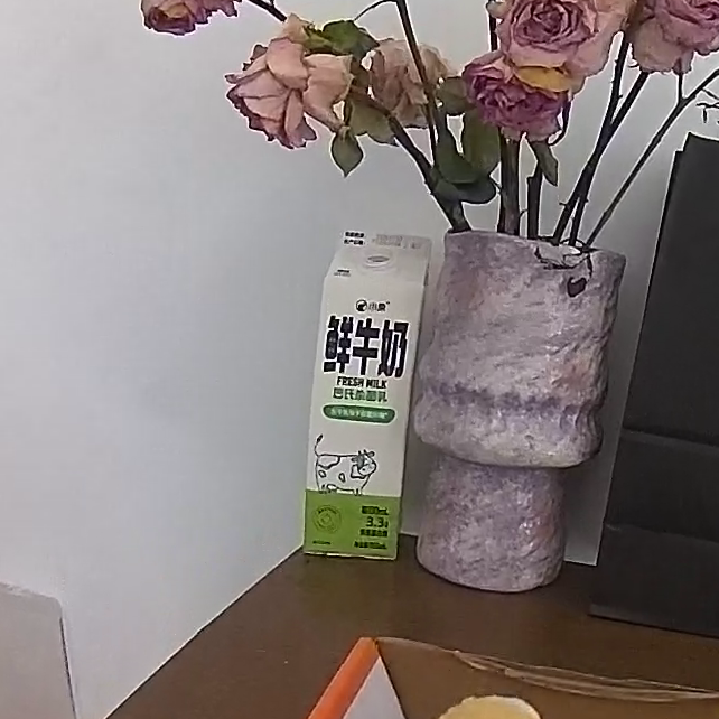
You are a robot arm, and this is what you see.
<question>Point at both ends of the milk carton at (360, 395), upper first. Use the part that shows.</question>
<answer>(380, 232) and (350, 558)</answer>
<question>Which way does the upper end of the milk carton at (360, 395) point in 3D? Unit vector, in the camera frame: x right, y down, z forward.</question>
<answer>[0.08, -0.99, -0.11]</answer>
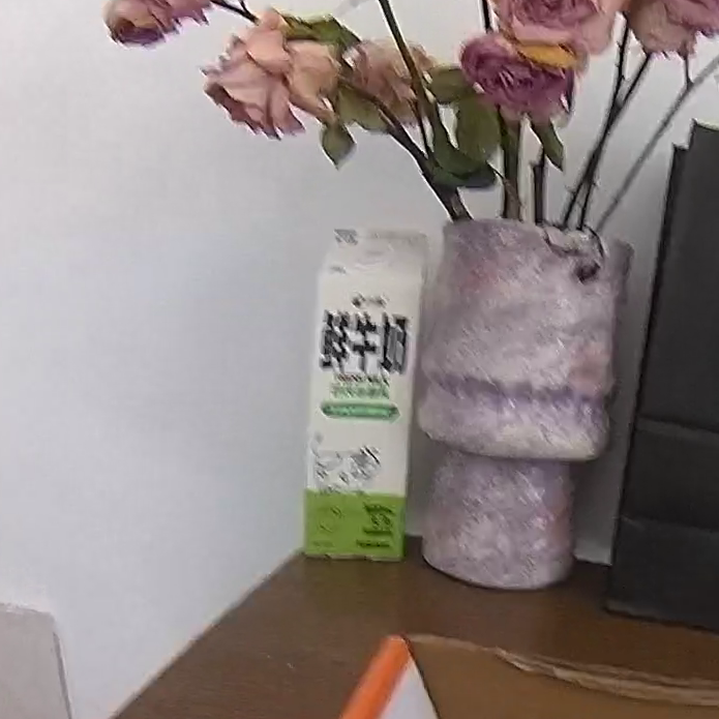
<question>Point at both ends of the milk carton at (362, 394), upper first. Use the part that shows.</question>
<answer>(374, 231) and (357, 558)</answer>
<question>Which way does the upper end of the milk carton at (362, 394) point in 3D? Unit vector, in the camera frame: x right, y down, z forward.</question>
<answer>[0.04, -1.00, -0.07]</answer>
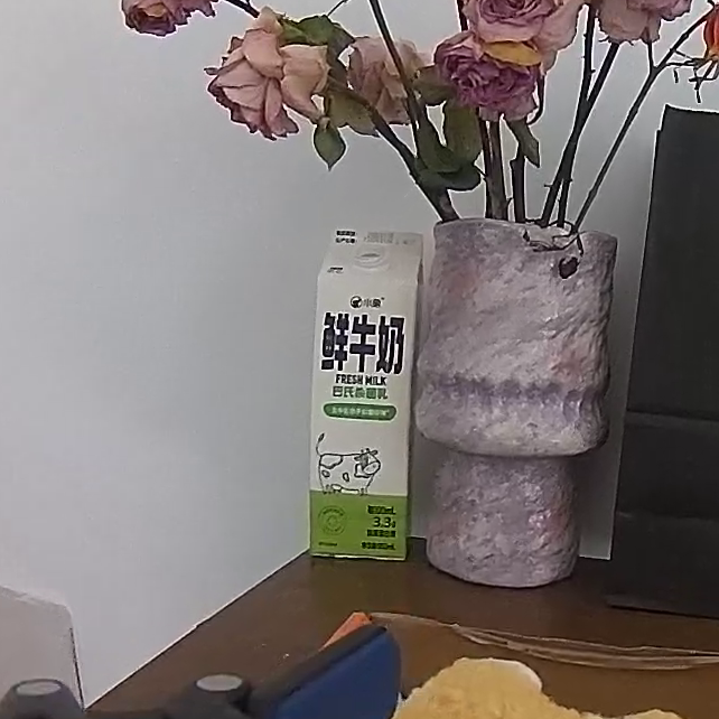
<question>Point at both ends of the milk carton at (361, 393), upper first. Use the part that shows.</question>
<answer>(370, 229) and (360, 558)</answer>
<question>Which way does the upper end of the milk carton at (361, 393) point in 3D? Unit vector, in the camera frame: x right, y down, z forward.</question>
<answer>[0.04, -1.00, -0.07]</answer>
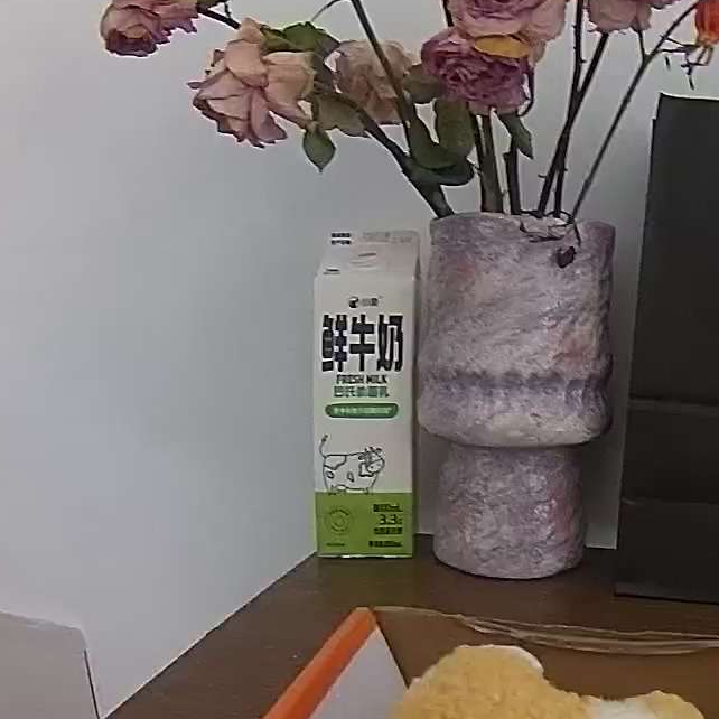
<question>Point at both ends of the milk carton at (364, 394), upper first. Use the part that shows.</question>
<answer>(370, 229) and (367, 560)</answer>
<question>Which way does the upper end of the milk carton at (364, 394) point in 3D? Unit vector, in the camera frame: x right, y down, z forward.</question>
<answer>[0.00, -1.00, -0.06]</answer>
